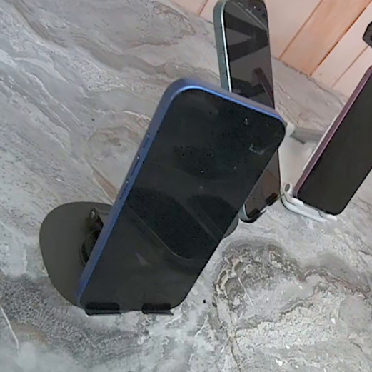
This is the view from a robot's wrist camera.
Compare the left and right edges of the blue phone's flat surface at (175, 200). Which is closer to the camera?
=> the left edge
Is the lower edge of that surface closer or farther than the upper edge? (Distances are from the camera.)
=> farther
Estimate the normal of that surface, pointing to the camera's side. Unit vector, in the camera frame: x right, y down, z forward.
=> x=0.32, y=0.63, z=-0.70
